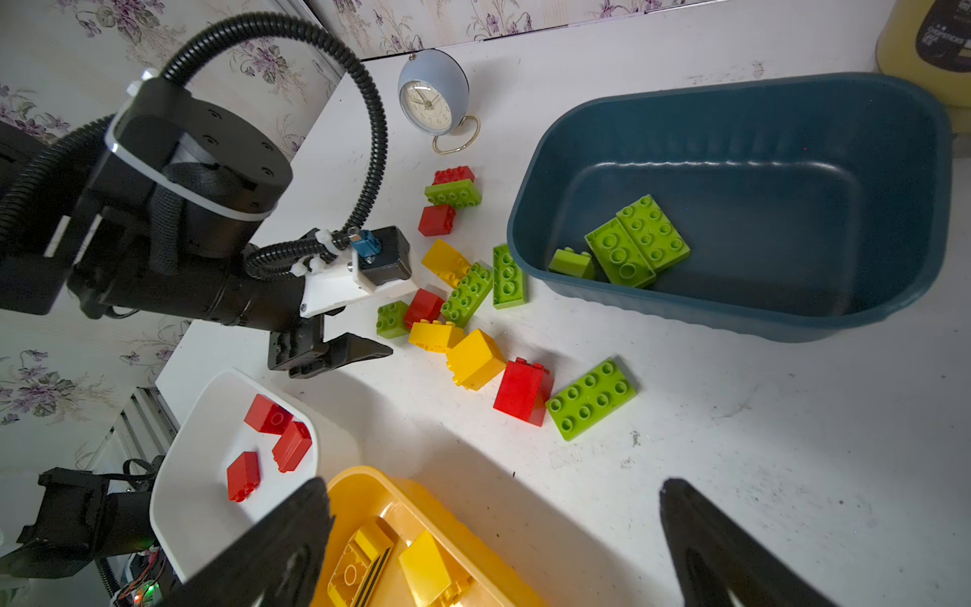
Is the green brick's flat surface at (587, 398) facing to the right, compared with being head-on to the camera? No
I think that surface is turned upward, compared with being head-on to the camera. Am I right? Yes
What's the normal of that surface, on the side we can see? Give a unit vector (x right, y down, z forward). x=-0.45, y=-0.39, z=-0.81
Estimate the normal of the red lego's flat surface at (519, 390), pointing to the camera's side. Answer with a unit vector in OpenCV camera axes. x=-0.44, y=-0.37, z=-0.82
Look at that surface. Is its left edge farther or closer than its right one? Farther
